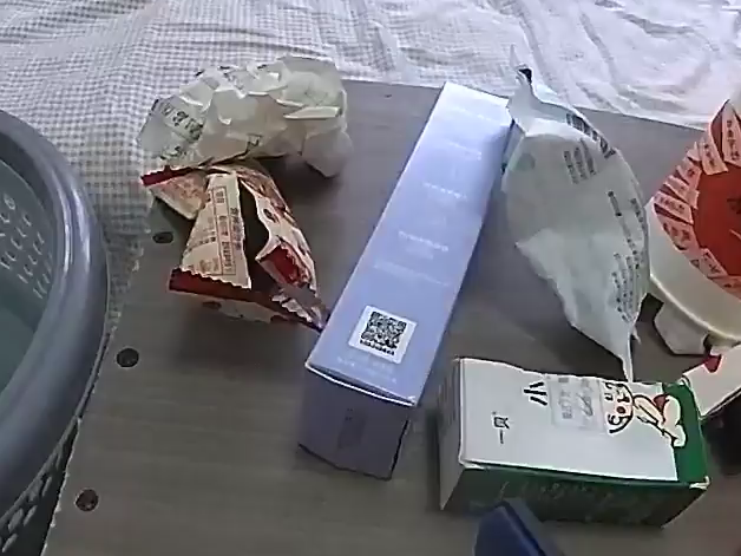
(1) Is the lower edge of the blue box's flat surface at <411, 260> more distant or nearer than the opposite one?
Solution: Nearer.
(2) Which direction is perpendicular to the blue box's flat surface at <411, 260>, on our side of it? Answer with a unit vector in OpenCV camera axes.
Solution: (0.13, -0.66, -0.74)
